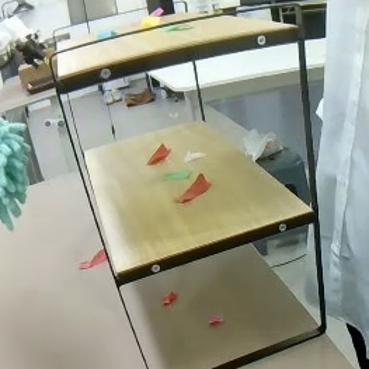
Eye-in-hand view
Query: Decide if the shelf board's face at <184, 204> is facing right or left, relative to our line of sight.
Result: Left
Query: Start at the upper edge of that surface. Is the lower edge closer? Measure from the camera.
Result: Yes
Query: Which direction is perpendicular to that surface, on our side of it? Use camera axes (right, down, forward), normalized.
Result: [-0.19, -0.90, -0.39]
